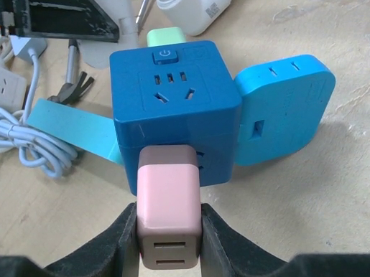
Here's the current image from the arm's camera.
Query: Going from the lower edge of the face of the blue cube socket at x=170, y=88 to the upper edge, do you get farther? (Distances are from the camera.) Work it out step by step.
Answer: Normal (right, down, forward): (-0.04, -0.67, -0.75)
Result: yep
